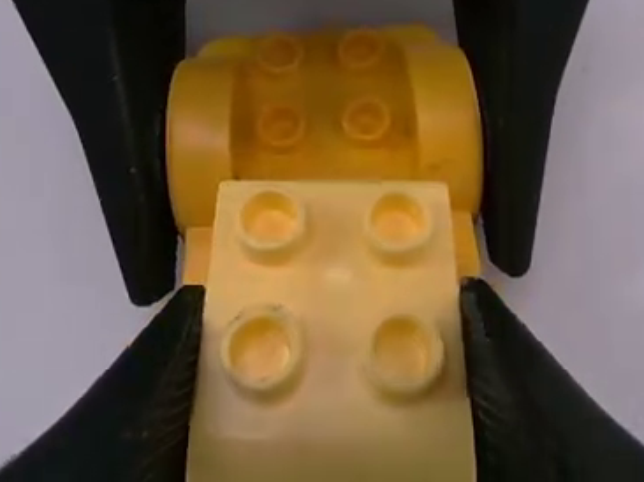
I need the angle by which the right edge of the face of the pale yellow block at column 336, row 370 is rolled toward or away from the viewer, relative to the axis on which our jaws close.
away by 1 deg
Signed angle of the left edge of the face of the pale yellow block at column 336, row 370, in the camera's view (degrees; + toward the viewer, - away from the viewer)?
1
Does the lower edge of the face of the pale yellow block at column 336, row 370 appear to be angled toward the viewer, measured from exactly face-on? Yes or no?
yes
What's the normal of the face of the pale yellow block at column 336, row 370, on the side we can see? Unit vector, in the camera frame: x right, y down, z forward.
x=0.00, y=-0.43, z=-0.90
